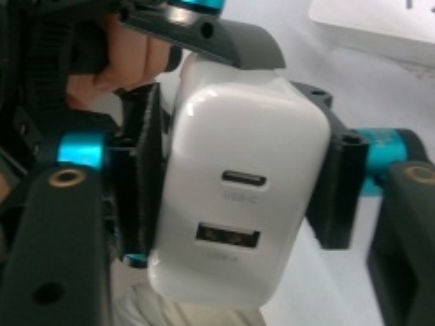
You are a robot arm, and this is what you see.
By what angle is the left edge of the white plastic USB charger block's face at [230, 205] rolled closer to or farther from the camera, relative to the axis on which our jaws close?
farther by 5 degrees
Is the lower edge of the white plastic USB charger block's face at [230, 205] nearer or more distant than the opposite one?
more distant
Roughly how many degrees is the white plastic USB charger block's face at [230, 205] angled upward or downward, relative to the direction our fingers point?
down by 2 degrees
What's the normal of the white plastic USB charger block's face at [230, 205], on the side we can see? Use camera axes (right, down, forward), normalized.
(-0.02, 0.41, -0.91)
